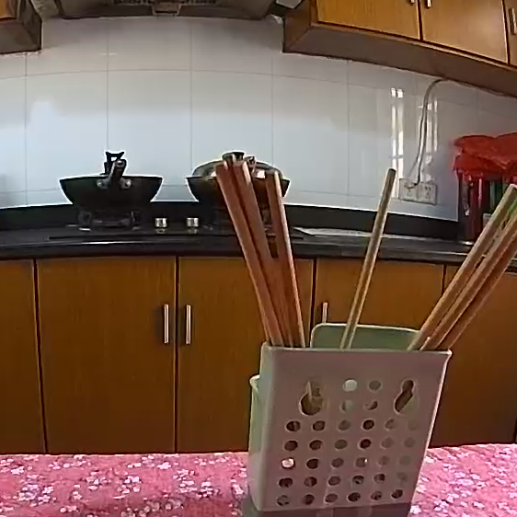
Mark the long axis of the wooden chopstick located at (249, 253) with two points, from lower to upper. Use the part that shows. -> (277, 345) and (219, 162)
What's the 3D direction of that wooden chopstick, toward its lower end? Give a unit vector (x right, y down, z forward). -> [0.25, 0.86, 0.45]
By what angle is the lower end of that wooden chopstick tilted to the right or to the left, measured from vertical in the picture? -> 17 degrees right.
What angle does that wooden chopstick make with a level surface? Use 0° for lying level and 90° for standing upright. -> 61 degrees.
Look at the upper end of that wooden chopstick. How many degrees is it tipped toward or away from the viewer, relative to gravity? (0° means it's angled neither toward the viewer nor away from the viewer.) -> 23 degrees toward.
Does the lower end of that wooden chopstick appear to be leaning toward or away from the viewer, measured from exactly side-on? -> Away.
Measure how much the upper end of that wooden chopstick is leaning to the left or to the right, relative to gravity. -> 19 degrees left.
